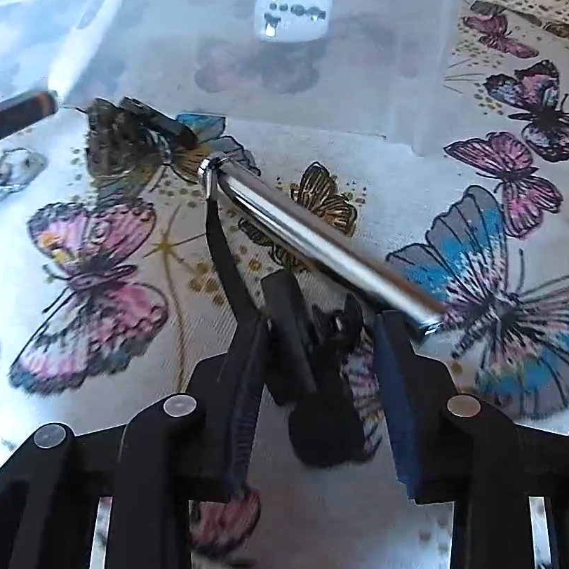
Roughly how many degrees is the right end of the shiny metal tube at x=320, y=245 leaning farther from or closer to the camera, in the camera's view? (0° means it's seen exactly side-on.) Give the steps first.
Ends: right x=440, y=325; left x=201, y=163
Axis, left to right (right, down, forward): x=0.73, y=0.56, z=-0.39
Result: 25° closer
